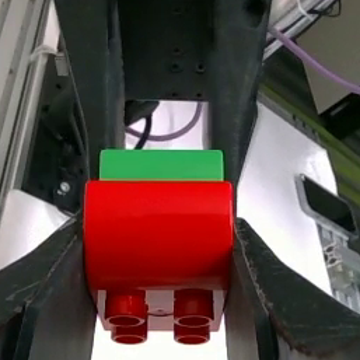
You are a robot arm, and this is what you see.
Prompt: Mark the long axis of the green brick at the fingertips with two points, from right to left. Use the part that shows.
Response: (223, 166) and (100, 164)

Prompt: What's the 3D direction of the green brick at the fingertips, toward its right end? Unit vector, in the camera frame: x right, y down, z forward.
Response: (1.00, 0.02, 0.02)

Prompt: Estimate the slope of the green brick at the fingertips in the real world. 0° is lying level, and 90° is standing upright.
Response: 40 degrees

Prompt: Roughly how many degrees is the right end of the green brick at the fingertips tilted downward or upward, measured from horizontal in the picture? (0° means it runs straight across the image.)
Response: 1 degree down

